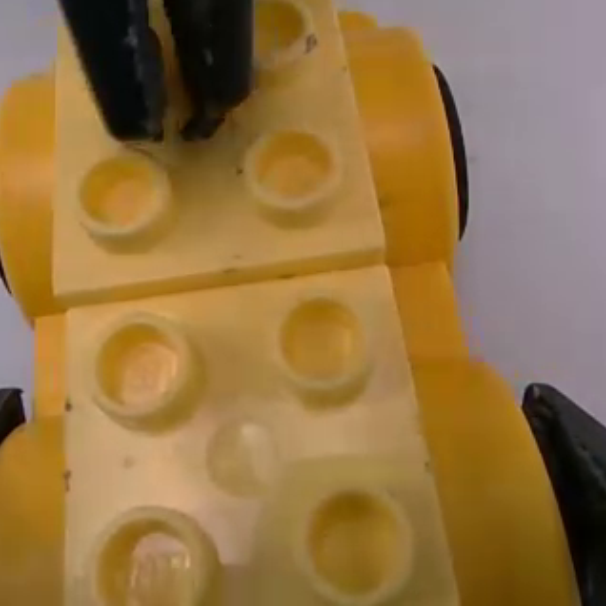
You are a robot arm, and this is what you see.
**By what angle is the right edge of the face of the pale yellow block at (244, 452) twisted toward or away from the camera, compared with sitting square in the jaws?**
toward by 3 deg

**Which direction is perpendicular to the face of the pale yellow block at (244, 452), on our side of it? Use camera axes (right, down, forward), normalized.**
x=-0.03, y=-0.27, z=-0.96

